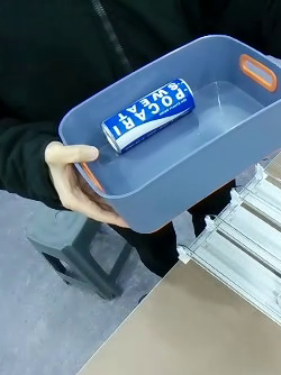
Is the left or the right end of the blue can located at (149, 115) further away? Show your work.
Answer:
Ends: right (191, 91); left (108, 141)
Axis, left to right (right, down, forward): [0.82, -0.56, 0.11]
Result: Right
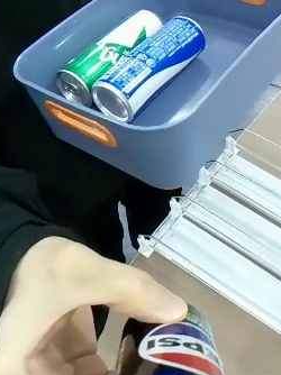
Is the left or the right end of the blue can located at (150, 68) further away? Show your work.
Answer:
Ends: right (199, 26); left (103, 112)
Axis, left to right (right, down, forward): [0.62, -0.72, 0.31]
Result: Right
